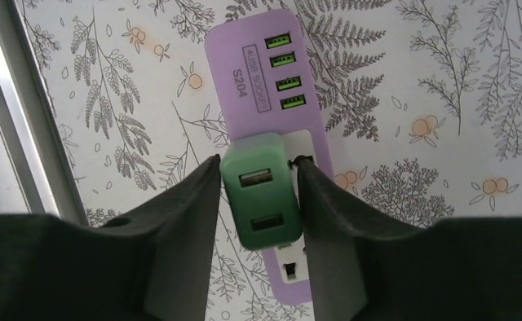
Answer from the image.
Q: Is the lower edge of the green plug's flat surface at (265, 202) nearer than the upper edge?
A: no
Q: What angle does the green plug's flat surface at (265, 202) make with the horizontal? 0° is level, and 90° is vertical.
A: 4 degrees
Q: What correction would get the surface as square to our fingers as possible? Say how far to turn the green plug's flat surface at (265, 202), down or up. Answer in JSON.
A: {"turn": "down", "degrees": 45}
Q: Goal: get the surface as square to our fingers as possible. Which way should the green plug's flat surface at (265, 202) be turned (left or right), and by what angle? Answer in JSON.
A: {"turn": "left", "degrees": 1}
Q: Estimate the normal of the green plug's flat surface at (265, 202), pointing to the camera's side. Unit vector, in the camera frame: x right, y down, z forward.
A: x=0.00, y=0.19, z=-0.98
